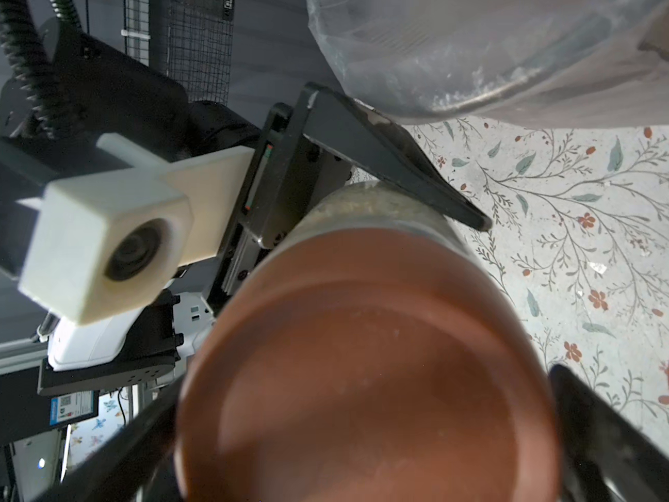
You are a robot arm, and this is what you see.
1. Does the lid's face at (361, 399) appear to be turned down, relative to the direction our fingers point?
No.
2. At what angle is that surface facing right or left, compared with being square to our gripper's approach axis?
Left by 1°.
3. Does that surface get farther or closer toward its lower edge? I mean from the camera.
Farther.
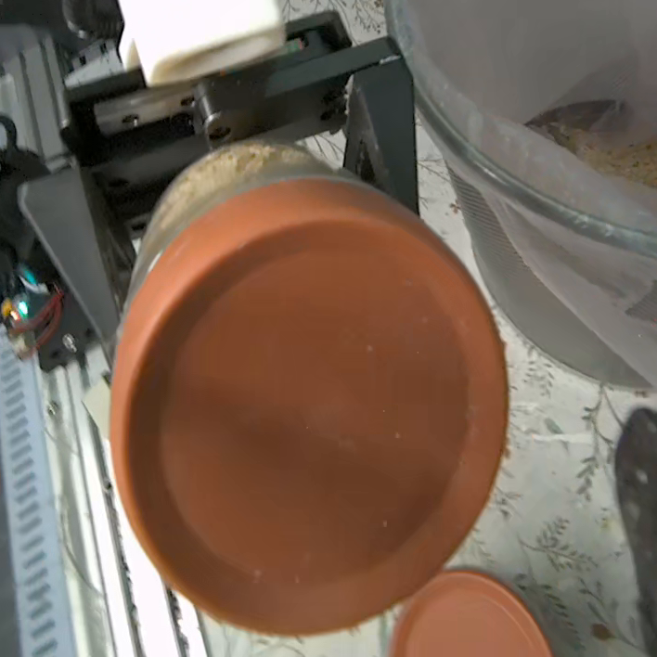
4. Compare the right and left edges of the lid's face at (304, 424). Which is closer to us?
The left edge.
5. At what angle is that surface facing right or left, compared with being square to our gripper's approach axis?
Right by 12°.
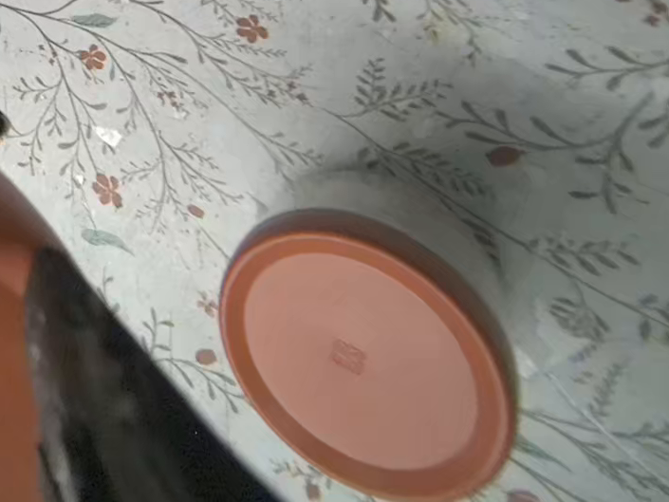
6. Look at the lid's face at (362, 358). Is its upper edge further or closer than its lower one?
Closer.
